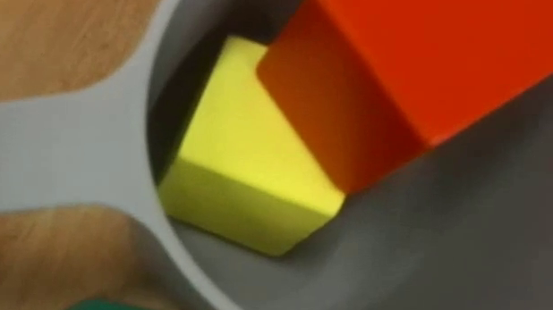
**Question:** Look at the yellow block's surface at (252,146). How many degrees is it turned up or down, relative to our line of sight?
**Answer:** Up by 19 degrees

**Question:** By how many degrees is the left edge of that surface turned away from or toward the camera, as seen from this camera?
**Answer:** Toward by 17 degrees

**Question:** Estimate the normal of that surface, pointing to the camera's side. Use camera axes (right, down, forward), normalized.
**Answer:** (0.30, -0.30, -0.90)

